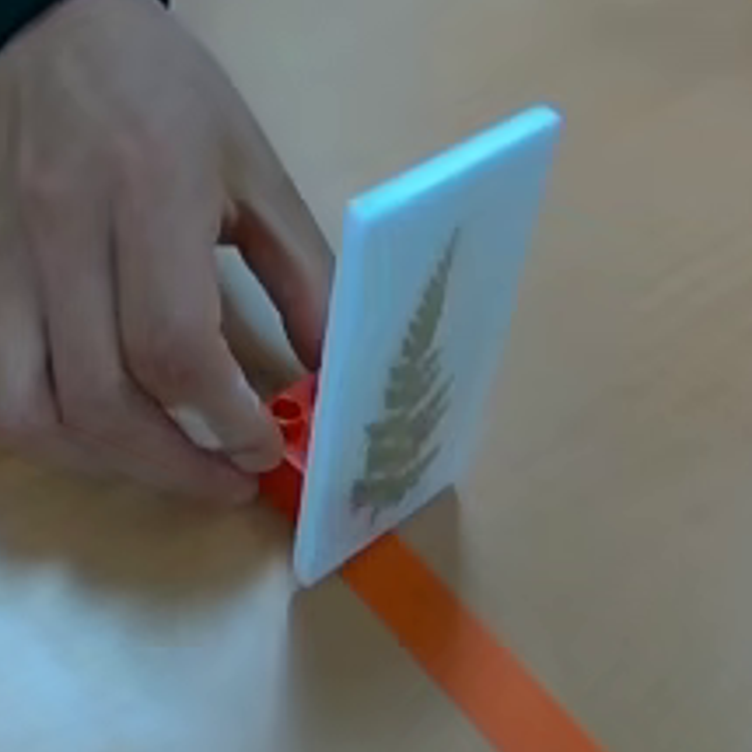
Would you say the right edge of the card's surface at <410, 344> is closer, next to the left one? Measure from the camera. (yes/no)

No

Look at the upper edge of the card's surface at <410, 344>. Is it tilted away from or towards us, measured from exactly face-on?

Towards us

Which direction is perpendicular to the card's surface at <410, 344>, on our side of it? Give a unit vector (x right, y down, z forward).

(0.70, 0.59, -0.41)

